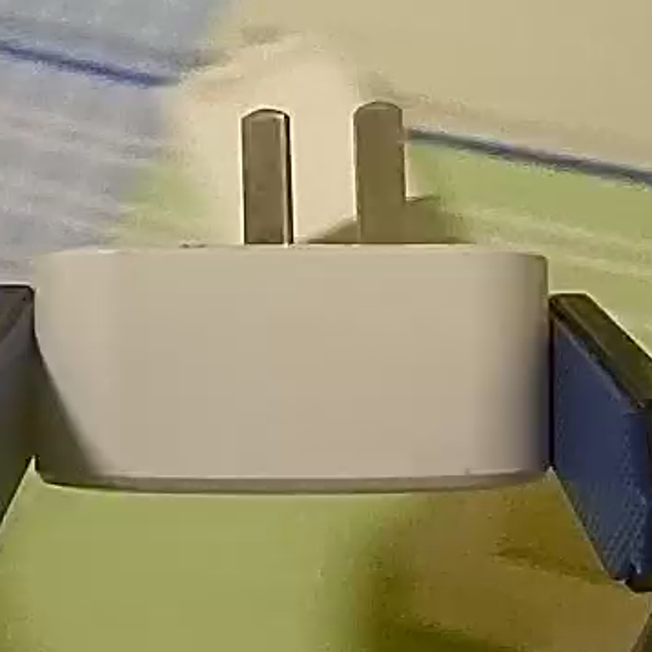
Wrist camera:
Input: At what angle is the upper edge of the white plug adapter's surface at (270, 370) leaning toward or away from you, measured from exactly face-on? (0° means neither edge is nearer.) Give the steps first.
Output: Normal (right, down, forward): [-0.04, 0.03, -1.00]
Result: 3 degrees toward
